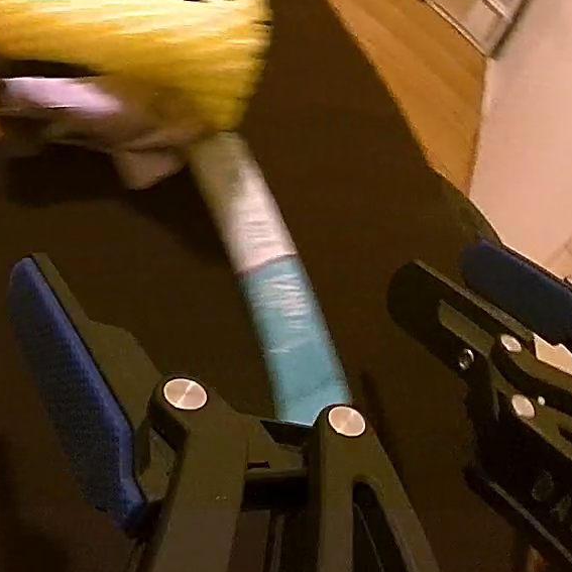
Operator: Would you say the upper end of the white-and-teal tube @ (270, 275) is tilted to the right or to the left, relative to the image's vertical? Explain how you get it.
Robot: Ends: upper (208, 134); lower (317, 420)
Result: Left.
